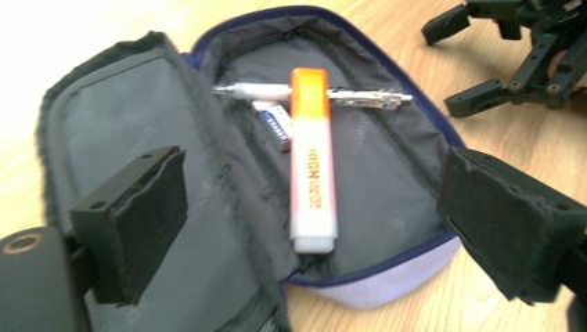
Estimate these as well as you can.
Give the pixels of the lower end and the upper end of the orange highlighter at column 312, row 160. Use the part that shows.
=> column 316, row 252 and column 307, row 67
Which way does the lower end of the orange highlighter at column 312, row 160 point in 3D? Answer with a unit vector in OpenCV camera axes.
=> [0.02, 0.91, -0.42]
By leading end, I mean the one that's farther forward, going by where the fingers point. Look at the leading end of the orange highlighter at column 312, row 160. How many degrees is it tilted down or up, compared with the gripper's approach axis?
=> 48 deg up.
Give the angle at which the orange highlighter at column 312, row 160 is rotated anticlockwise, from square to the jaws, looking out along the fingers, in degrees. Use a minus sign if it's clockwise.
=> 1
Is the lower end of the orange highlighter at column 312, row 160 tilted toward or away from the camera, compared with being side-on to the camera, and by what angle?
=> 28 deg toward.
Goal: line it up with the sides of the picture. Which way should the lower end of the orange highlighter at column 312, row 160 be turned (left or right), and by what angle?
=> Turn it 3 deg left.
